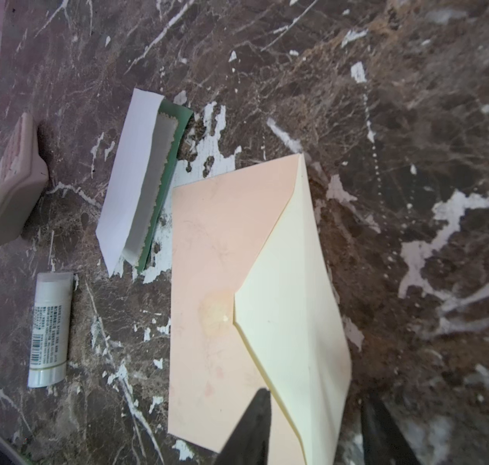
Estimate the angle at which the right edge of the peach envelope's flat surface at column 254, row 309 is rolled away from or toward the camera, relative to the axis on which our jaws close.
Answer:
28° toward the camera
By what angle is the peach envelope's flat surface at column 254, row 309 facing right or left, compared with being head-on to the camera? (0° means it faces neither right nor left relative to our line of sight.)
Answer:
41° left
